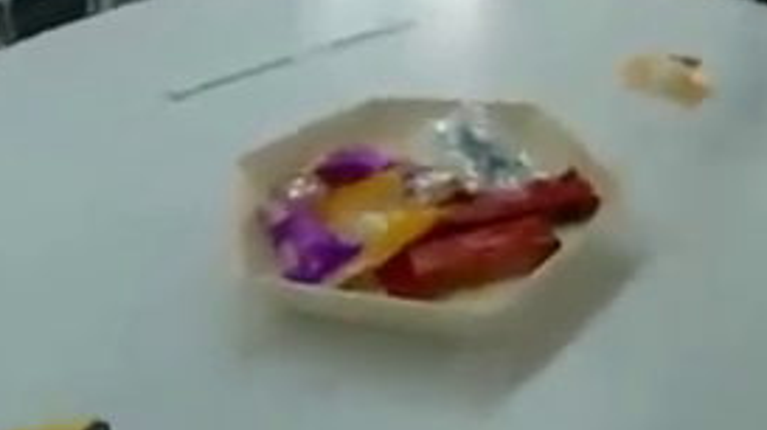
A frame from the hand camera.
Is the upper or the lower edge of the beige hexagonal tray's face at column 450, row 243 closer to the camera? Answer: The lower edge.
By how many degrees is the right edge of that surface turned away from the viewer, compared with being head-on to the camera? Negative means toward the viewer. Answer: -2
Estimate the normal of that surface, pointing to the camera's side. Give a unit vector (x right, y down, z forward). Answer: x=-0.09, y=-0.81, z=-0.58
